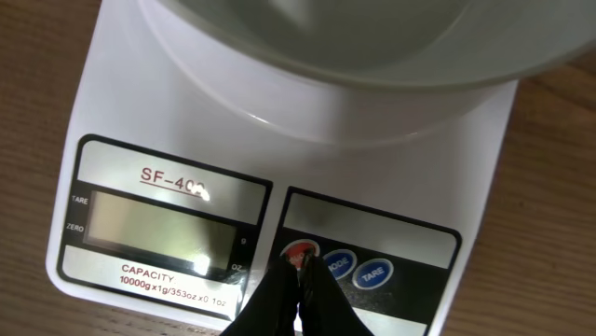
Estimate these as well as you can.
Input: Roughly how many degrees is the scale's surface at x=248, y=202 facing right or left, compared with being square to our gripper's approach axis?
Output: 3 degrees right
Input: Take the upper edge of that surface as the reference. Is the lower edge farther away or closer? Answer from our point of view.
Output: farther away
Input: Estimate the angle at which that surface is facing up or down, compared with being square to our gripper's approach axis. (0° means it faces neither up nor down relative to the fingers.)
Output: 20 degrees up
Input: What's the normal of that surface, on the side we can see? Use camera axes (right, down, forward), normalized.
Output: [0.04, 0.11, -0.99]
